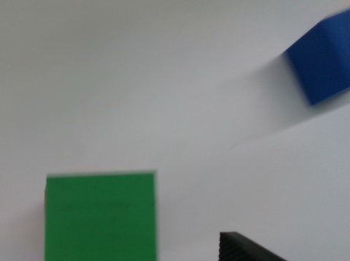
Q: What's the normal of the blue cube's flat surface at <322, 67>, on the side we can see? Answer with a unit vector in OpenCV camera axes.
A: x=-0.83, y=0.26, z=-0.50
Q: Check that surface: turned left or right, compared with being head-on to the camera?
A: left
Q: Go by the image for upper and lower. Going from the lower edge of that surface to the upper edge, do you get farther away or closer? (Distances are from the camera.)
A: closer
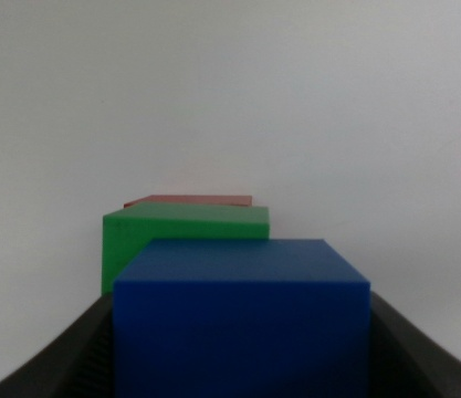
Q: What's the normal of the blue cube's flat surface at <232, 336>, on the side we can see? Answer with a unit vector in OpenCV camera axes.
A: x=0.07, y=0.10, z=-0.99
